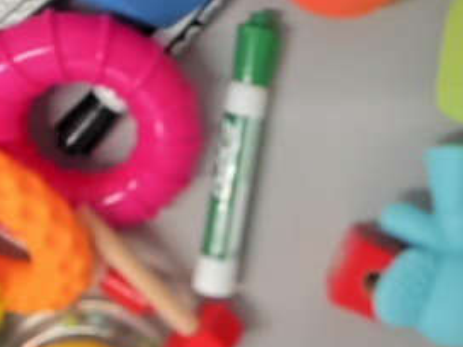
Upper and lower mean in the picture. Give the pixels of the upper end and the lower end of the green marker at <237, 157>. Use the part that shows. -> <262, 10> and <212, 297>
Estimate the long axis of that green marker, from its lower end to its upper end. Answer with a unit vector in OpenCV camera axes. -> x=0.17, y=-0.97, z=-0.19
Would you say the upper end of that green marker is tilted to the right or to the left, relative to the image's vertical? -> to the right
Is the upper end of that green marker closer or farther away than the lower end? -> closer
